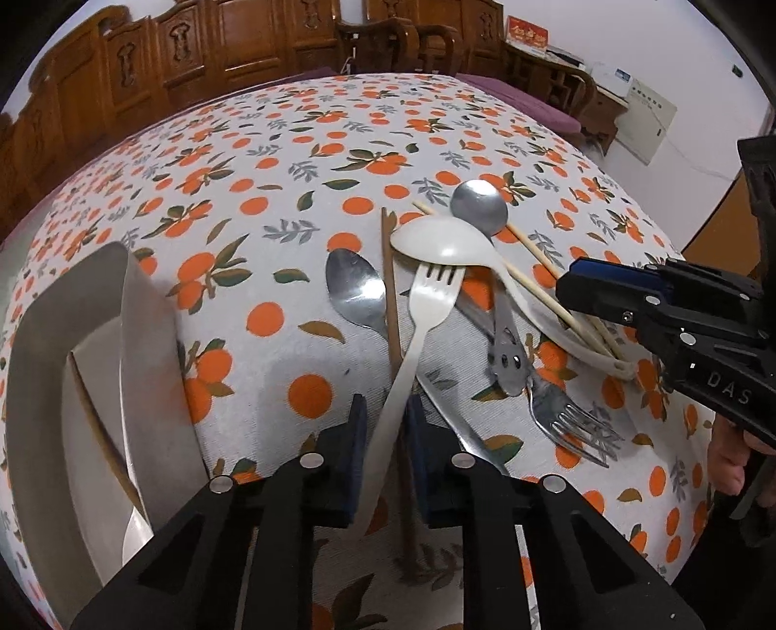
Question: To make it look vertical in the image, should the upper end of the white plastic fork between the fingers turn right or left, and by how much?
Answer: Turn it left by 18 degrees

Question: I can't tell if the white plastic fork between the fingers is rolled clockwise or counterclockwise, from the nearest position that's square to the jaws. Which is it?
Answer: Clockwise

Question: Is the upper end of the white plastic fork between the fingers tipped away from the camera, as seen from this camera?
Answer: Yes

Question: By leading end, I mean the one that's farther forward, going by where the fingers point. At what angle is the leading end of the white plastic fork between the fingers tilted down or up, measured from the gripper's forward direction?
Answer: Up by 45 degrees

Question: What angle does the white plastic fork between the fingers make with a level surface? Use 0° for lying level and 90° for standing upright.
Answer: 1 degree

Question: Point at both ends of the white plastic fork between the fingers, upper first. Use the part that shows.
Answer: <442, 260> and <351, 535>

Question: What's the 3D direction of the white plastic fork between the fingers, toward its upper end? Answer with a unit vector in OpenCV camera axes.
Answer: (0.31, -0.80, 0.51)

